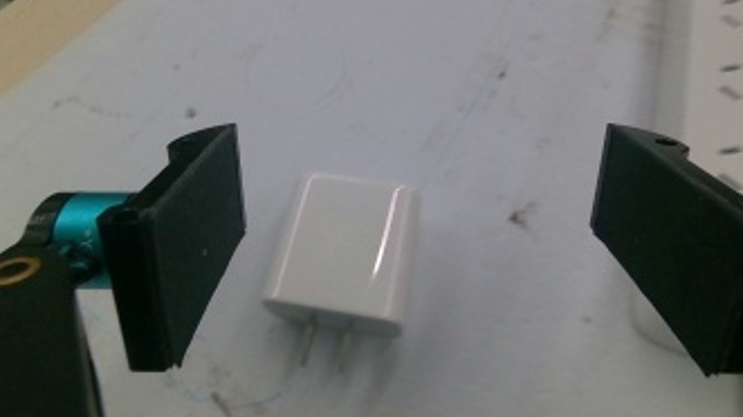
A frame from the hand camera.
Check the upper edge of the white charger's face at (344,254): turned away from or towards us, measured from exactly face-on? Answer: away
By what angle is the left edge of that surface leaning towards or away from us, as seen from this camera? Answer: 6° away
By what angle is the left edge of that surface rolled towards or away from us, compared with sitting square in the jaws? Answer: 2° away
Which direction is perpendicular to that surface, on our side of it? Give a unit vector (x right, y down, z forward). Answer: x=-0.05, y=-0.41, z=-0.91
